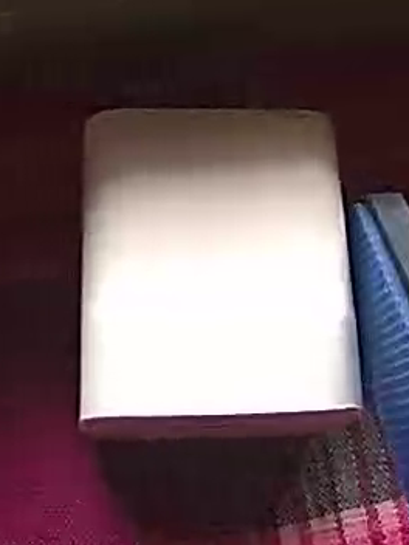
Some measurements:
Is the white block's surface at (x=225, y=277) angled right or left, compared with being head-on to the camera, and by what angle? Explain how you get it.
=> Normal (right, down, forward): [0.10, -0.33, -0.94]
Result: right by 7°
